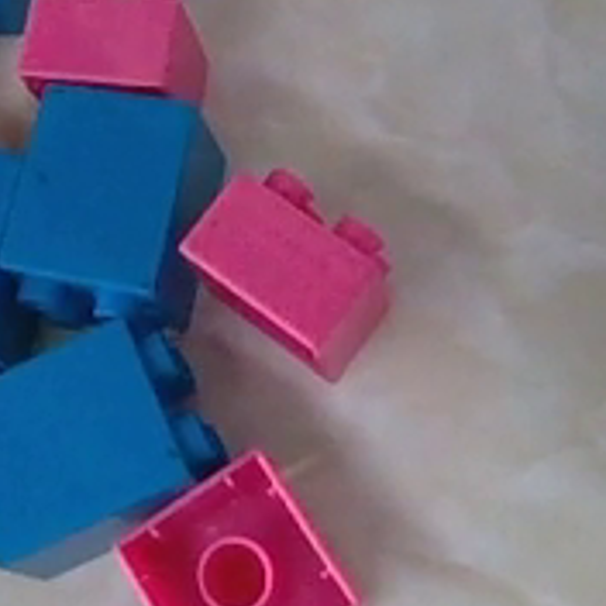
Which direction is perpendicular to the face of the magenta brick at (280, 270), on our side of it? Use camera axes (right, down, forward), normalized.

[-0.11, -0.25, -0.96]

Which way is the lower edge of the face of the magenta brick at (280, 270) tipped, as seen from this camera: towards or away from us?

towards

